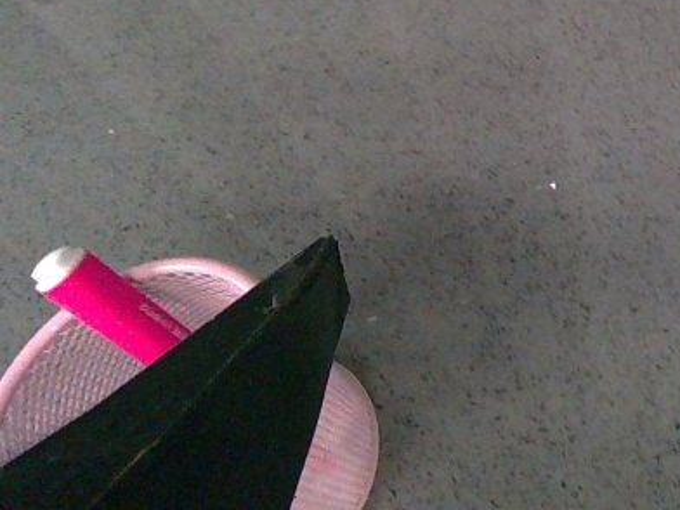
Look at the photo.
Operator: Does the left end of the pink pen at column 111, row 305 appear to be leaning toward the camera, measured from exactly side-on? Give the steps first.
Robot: Ends: left column 42, row 259; right column 177, row 348
Axis, right to left (right, down, forward): x=-0.72, y=-0.61, z=-0.35
Result: Yes.
